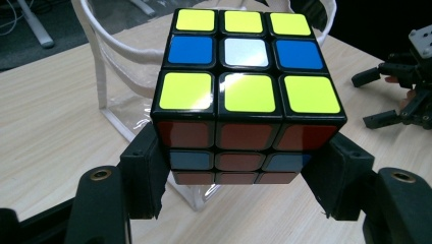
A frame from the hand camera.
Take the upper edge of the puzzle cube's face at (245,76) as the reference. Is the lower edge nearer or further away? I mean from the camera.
Nearer
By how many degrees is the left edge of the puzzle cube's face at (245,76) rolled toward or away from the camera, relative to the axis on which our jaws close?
2° toward
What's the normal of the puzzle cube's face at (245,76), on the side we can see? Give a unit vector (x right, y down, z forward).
[0.04, -0.49, -0.87]
